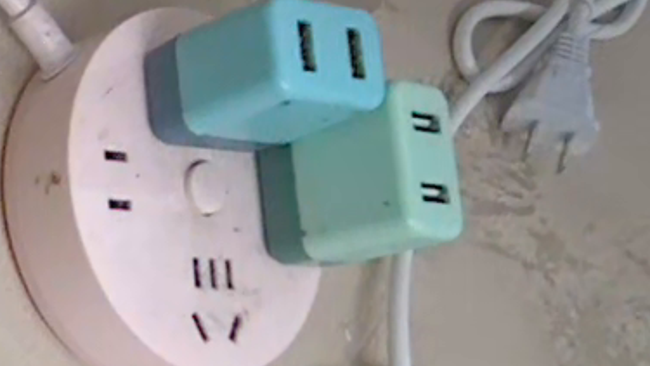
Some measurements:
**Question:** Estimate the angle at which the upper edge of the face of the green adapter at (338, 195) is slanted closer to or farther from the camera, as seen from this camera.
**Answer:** 1° closer

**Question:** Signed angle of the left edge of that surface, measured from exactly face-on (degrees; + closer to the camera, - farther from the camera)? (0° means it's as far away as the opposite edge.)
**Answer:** -33

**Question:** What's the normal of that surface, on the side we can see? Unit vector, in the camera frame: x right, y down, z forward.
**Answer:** [-0.56, 0.01, -0.83]

